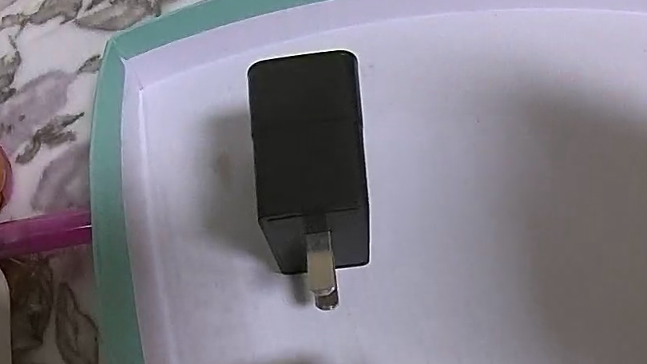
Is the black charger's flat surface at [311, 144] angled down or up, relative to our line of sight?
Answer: Up
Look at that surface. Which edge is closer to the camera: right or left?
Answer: Right
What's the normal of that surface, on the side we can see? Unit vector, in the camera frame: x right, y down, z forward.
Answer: x=-0.11, y=-0.47, z=-0.88
